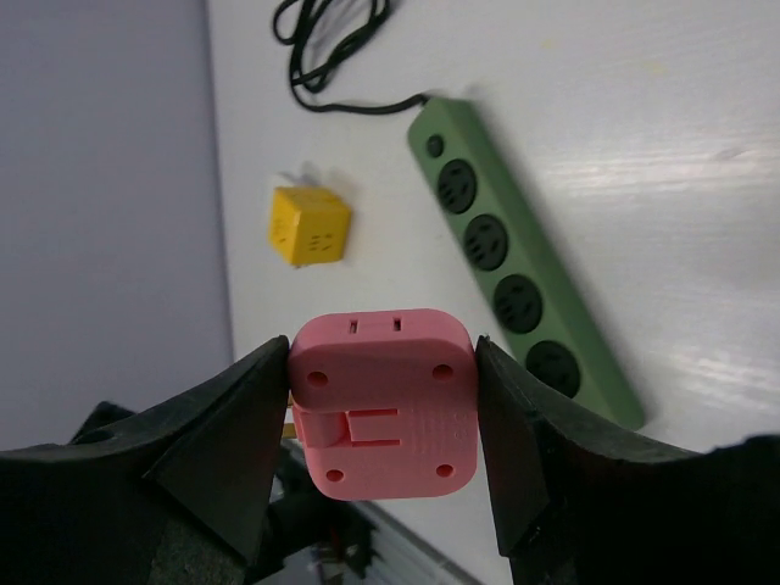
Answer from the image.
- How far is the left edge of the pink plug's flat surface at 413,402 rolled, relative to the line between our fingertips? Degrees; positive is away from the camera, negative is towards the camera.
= 1
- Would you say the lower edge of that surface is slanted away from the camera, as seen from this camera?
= yes
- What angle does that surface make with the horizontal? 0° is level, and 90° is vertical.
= 51 degrees
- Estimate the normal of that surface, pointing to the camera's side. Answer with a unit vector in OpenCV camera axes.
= [-0.04, 0.48, -0.87]
